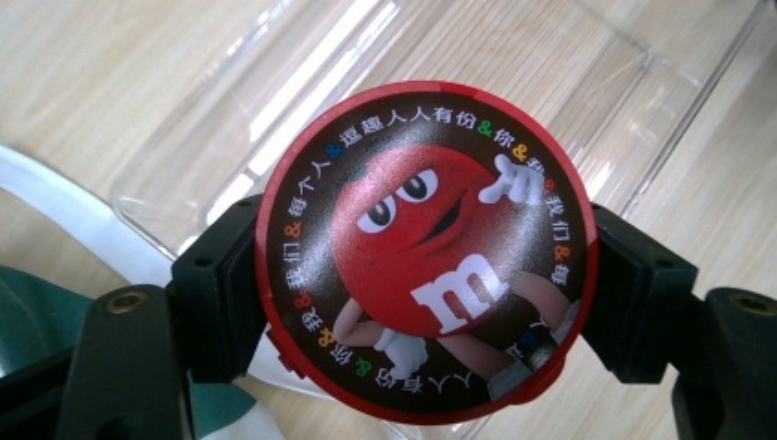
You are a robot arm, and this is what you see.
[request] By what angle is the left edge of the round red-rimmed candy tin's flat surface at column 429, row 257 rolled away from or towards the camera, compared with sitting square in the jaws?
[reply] 0°
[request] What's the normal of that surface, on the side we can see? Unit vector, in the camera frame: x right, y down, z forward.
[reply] [0.01, -0.02, -1.00]
